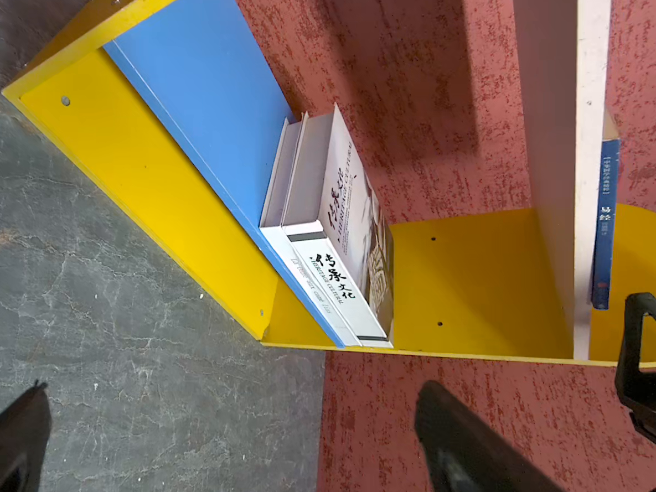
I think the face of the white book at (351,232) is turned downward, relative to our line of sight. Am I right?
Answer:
No.
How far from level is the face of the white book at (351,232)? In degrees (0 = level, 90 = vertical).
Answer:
1°.
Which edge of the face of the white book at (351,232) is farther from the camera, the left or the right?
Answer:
The right edge.
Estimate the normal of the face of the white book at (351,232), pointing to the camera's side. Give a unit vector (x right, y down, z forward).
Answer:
[0.93, -0.09, -0.36]
